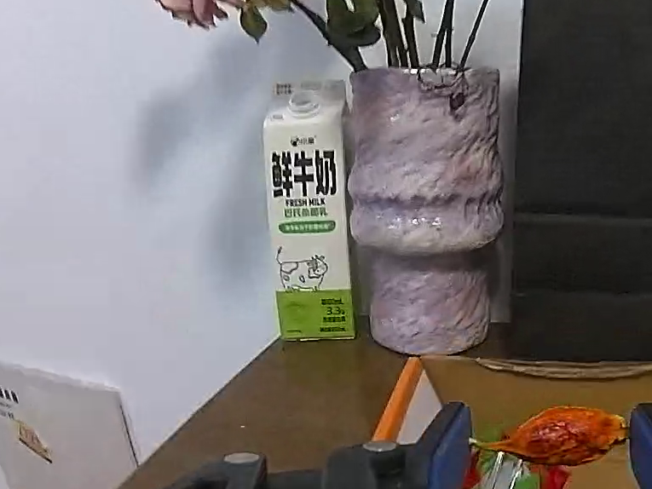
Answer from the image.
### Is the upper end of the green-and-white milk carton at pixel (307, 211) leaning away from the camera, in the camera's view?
nope

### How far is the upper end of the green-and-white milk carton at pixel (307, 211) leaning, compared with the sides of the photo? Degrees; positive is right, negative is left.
-3

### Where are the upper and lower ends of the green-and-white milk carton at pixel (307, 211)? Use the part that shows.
(304, 82) and (318, 340)

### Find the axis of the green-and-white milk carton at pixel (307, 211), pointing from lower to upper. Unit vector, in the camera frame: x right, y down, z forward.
[-0.07, -0.98, -0.21]

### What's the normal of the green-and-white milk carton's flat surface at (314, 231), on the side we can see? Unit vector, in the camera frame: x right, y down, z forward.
[-0.17, 0.23, -0.96]

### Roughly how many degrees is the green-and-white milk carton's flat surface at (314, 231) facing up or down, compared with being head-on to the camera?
12 degrees down

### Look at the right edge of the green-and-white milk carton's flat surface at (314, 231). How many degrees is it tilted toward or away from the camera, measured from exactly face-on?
11 degrees toward the camera

